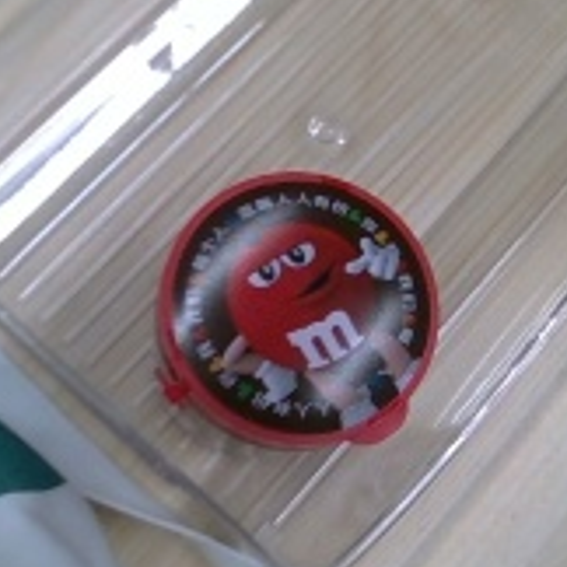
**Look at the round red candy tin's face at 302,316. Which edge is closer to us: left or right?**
The left edge

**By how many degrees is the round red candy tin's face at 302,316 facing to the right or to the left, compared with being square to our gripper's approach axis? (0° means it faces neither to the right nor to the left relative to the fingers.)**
To the left by 1 degree

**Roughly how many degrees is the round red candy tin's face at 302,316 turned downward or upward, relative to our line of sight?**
Upward by 20 degrees

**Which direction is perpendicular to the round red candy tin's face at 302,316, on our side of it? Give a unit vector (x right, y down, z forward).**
[0.13, -0.37, -0.92]

